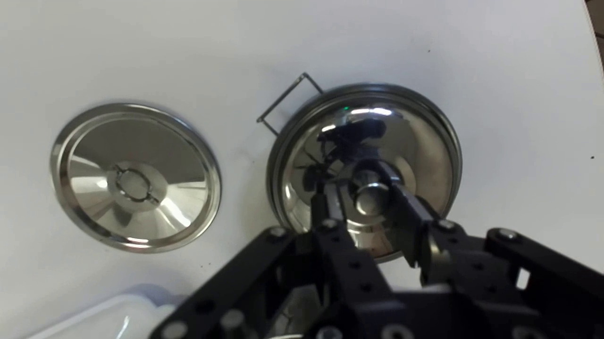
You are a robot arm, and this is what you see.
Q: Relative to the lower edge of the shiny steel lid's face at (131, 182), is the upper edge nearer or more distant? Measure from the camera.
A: Nearer
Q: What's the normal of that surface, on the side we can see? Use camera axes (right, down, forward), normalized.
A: (0.05, 0.36, -0.93)
